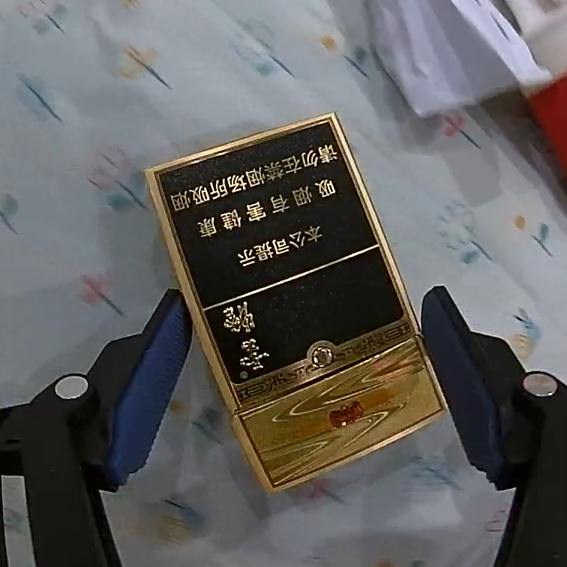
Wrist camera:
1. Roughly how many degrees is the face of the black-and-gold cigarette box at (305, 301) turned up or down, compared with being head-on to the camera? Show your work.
Normal (right, down, forward): (0.09, 0.01, -1.00)
Result: Down by 3°.
